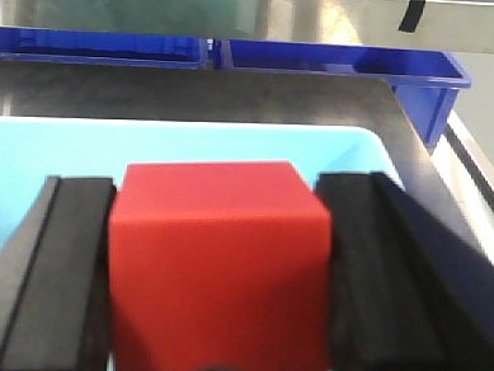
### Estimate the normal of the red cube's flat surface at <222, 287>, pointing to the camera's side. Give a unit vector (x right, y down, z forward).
(0.14, 0.41, -0.90)

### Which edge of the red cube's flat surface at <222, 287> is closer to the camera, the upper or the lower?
the upper edge

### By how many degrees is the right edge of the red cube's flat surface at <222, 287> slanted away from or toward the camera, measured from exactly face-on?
away from the camera by 7 degrees

